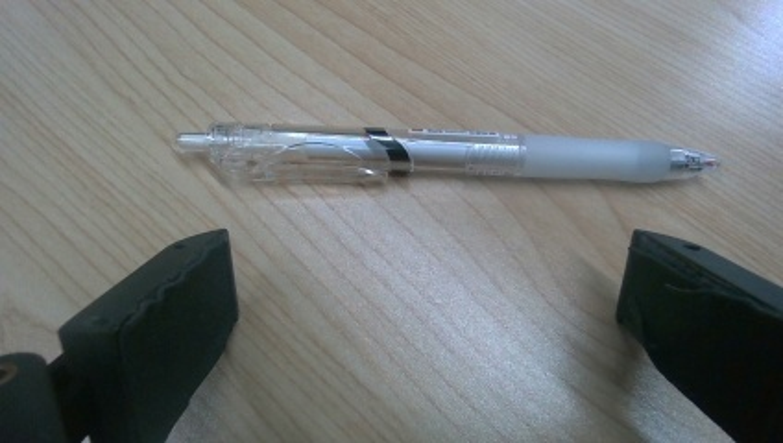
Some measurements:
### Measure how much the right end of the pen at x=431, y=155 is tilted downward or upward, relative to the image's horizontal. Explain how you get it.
Ends: right x=720, y=158; left x=176, y=154
Result: 0 deg

